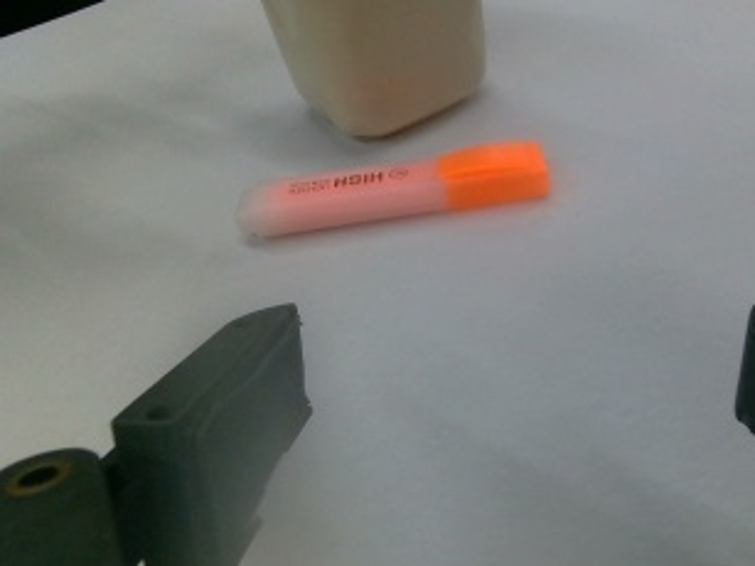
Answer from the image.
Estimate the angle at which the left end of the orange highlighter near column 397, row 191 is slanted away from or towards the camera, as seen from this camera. Away from the camera by 6°.
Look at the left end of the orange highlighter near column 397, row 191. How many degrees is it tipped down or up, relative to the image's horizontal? Down by 9°.
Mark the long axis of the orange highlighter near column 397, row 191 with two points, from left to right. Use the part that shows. column 237, row 217 and column 547, row 166
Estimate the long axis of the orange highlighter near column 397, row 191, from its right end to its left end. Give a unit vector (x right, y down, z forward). x=-0.97, y=0.16, z=0.17
